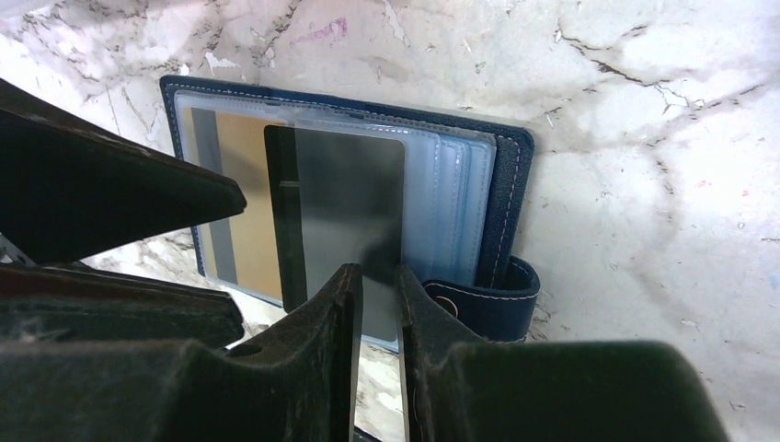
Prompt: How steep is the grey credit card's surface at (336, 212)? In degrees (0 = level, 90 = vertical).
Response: 3°

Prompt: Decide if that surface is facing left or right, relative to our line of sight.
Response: left

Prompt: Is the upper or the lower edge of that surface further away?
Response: lower

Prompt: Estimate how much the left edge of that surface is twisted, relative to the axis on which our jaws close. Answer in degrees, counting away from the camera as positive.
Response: 26

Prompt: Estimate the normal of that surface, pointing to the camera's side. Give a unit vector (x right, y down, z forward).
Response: x=-0.45, y=0.38, z=-0.81

